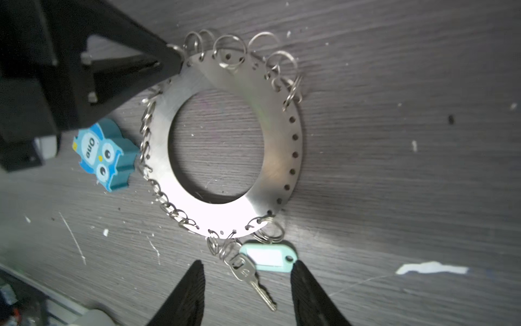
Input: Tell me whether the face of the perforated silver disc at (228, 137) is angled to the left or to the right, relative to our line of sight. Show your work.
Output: Normal (right, down, forward): x=-0.30, y=0.13, z=-0.95
Result: left
